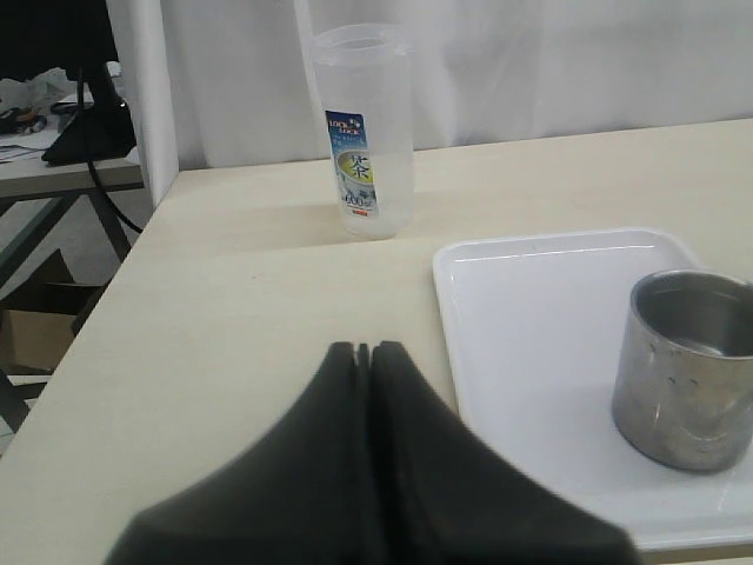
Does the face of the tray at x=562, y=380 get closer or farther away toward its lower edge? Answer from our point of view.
closer
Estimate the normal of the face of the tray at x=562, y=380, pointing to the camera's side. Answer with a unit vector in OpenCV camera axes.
[-0.09, -0.80, -0.59]
